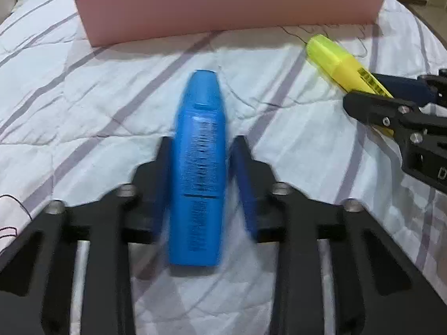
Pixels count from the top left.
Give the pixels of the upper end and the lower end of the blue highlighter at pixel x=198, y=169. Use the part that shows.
x=203, y=70 and x=194, y=266
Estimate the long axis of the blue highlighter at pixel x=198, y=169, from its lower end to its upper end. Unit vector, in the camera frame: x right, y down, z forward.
(0.00, -0.96, 0.29)
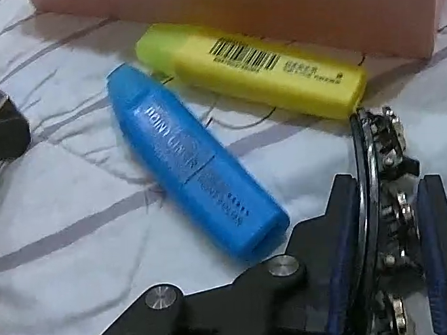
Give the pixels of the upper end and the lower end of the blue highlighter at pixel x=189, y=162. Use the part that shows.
x=114, y=69 and x=274, y=247
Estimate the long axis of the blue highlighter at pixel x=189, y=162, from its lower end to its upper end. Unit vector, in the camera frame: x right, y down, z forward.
(-0.59, -0.57, 0.58)
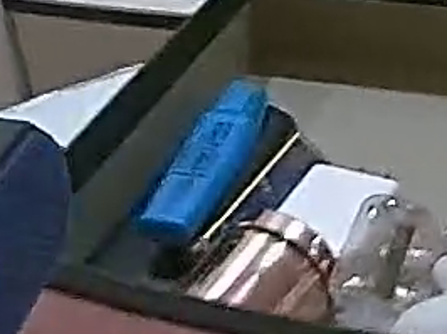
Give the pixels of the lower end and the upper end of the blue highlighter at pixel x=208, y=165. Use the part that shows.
x=157, y=246 and x=259, y=84
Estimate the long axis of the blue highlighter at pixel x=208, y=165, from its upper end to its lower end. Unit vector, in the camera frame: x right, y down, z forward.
(-0.36, 0.58, -0.73)
